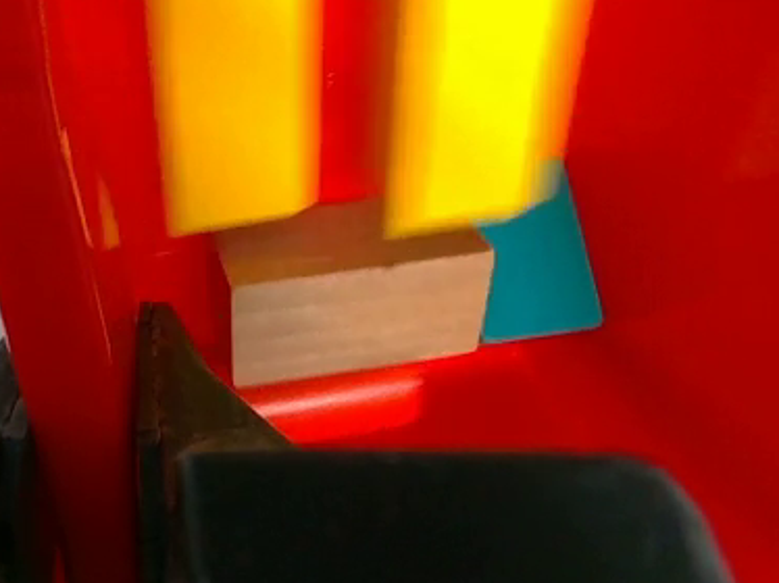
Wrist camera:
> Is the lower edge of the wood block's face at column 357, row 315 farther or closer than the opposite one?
Farther.
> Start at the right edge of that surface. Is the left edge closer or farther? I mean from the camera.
Closer.
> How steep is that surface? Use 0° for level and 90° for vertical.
9 degrees.
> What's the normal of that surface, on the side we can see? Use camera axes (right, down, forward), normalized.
x=0.37, y=0.57, z=-0.73
